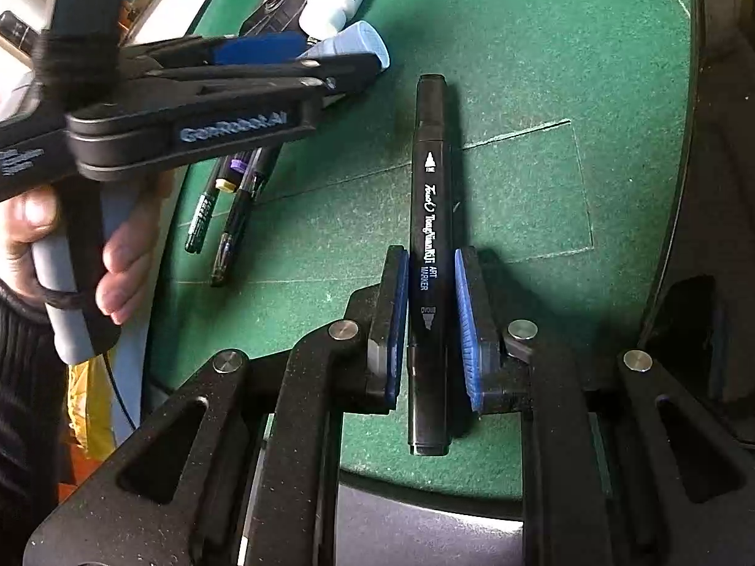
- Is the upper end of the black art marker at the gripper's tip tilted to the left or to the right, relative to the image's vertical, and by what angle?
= 1° to the right.
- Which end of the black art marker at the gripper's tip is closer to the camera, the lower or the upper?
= The lower end.
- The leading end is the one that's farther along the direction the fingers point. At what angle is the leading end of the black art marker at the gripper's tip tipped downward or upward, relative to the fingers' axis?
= 44° upward.
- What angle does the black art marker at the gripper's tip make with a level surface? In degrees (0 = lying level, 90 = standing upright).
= 2°.
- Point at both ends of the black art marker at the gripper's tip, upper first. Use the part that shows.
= (431, 75) and (427, 455)
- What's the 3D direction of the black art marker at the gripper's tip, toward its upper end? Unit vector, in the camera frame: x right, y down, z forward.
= (0.06, -0.97, 0.23)
